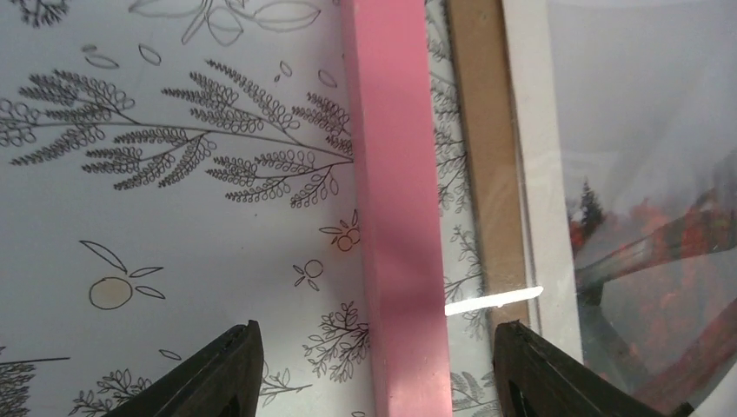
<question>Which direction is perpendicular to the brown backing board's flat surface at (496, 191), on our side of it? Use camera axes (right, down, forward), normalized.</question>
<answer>x=0.45, y=0.07, z=-0.89</answer>
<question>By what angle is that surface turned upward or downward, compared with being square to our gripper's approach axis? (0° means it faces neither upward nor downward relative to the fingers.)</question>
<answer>Up by 20 degrees.</answer>
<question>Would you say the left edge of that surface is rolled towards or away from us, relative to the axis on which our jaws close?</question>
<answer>Towards.</answer>
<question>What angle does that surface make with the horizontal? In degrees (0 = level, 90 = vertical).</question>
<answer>2 degrees.</answer>
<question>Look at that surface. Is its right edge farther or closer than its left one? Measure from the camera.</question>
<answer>Farther.</answer>
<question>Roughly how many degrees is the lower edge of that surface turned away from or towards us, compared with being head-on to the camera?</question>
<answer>Away by 2 degrees.</answer>
